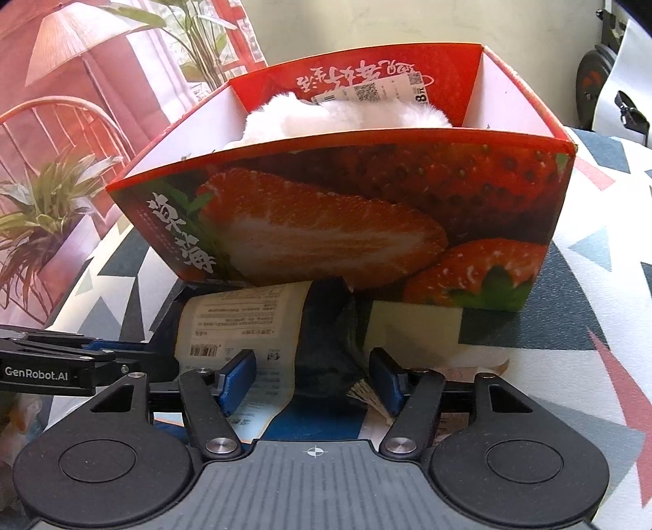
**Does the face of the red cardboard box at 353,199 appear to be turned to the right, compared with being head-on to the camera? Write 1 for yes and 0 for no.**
0

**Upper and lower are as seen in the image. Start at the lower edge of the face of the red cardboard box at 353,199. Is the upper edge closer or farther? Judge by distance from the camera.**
closer

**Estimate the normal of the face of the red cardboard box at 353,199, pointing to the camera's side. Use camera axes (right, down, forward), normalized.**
x=-0.27, y=0.77, z=-0.58

